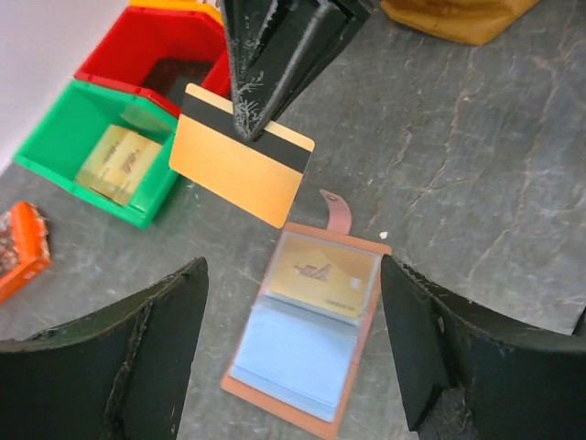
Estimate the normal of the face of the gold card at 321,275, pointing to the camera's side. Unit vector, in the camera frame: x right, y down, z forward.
(-0.32, -0.38, -0.87)
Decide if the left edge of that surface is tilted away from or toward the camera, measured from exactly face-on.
Away from the camera
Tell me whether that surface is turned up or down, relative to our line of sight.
Up
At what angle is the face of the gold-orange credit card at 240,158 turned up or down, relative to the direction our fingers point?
36° up
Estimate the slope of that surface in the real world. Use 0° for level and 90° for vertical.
35°
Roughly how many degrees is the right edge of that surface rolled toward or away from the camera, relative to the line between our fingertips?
21° toward the camera
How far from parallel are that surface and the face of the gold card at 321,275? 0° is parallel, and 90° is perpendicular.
35°
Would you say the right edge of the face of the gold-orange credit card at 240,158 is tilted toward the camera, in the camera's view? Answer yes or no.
Yes
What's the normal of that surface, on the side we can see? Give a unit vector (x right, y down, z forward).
(-0.36, 0.21, -0.91)
